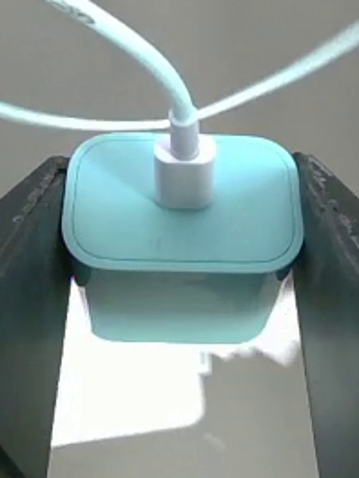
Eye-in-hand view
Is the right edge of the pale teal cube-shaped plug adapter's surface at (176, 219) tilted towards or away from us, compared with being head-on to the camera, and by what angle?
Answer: Away from us by 1 deg
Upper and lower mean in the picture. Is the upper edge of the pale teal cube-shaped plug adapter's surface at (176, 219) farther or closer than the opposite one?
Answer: Farther
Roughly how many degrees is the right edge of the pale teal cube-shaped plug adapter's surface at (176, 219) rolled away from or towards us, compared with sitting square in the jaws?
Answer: Away from us by 2 deg
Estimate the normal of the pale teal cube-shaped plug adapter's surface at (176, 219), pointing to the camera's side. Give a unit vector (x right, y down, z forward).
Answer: (0.02, -0.37, -0.93)
